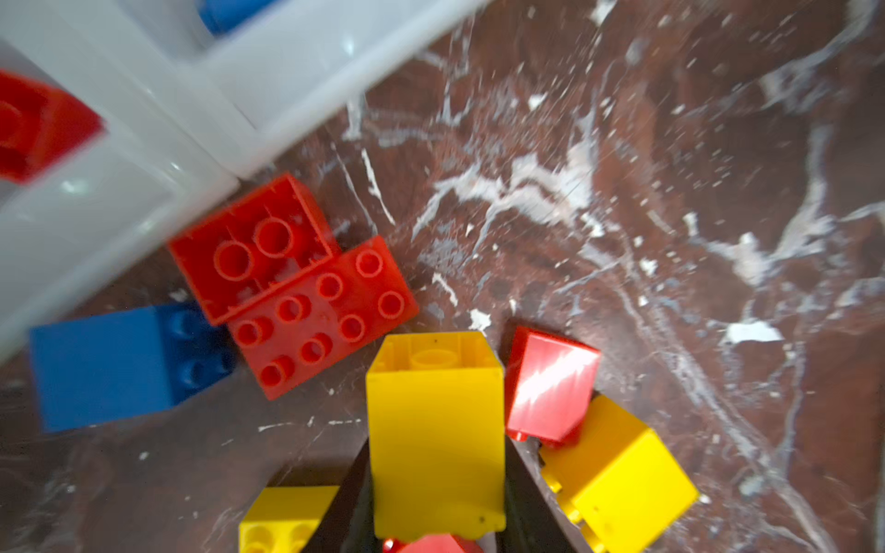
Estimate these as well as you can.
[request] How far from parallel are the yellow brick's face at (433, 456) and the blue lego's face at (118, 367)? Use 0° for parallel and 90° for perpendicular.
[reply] 3 degrees.
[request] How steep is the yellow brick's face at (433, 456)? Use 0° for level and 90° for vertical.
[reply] 4 degrees.
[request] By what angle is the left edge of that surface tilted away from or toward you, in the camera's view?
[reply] 0 degrees.
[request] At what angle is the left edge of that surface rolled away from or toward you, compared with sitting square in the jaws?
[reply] Toward by 1 degree.
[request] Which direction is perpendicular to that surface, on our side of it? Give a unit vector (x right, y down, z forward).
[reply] (0.03, 0.07, -1.00)
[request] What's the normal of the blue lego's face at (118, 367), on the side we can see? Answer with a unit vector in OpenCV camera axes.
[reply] (0.07, 0.04, -1.00)
